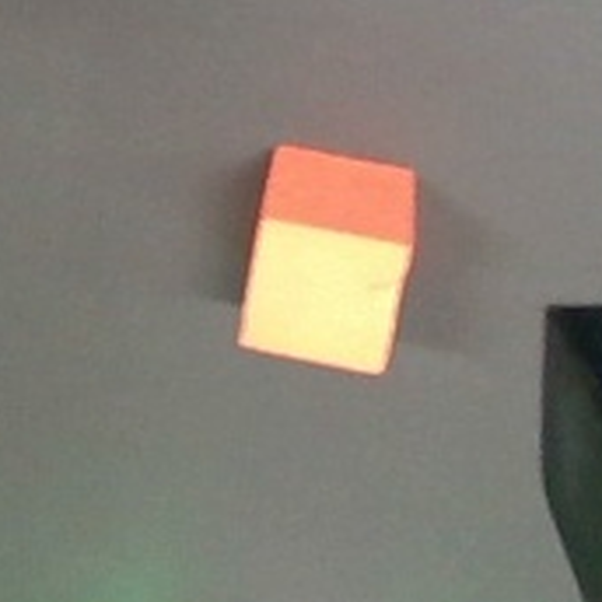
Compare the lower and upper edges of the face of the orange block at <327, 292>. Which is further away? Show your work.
Normal (right, down, forward): (-0.04, 0.56, -0.83)
Result: the lower edge
